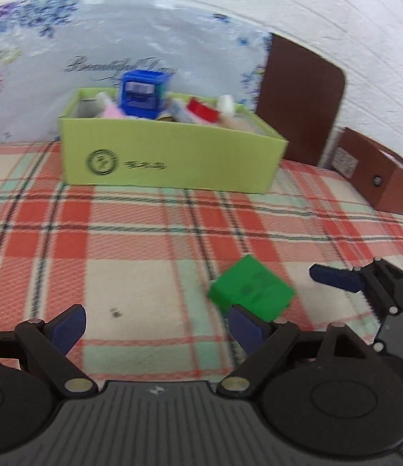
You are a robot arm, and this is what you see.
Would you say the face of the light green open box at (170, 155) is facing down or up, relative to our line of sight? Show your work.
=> Normal (right, down, forward): (0.23, 0.71, -0.67)
Result: down
